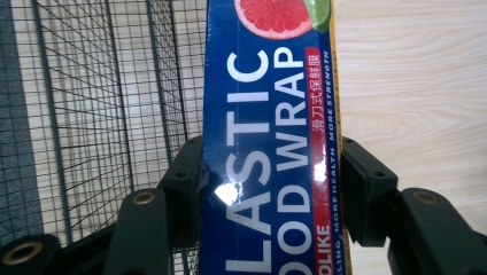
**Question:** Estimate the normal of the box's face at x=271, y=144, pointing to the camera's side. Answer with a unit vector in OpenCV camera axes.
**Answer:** (-0.10, -0.18, -0.98)

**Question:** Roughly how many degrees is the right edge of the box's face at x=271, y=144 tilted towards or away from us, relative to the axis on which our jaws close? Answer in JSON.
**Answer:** {"direction": "towards", "degrees": 5}

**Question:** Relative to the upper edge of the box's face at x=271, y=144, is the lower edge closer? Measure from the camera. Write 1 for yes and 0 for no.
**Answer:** 1

